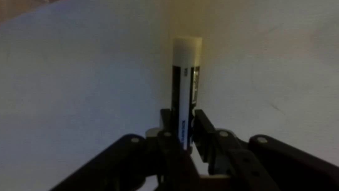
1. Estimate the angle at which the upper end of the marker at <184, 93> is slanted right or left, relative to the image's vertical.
4 degrees right.
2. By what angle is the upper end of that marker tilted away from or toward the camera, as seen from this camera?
14 degrees toward.
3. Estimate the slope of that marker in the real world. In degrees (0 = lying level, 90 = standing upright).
2 degrees.
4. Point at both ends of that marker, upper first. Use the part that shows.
<188, 36> and <180, 149>
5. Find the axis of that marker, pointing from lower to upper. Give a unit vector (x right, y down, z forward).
[0.05, -0.97, -0.25]
